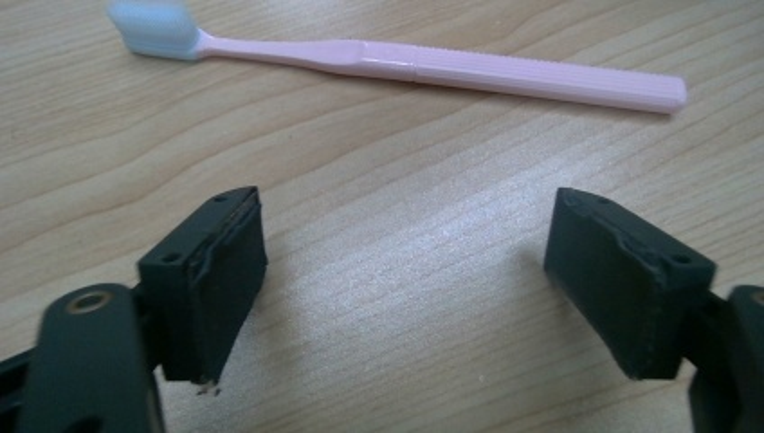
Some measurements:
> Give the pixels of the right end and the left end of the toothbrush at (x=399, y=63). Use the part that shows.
(x=688, y=94) and (x=111, y=34)
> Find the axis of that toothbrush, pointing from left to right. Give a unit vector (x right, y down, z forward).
[0.99, 0.13, -0.08]
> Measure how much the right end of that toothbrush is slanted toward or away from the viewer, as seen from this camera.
toward the viewer by 7 deg
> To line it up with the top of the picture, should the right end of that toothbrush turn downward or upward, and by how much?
turn it upward by 6 deg
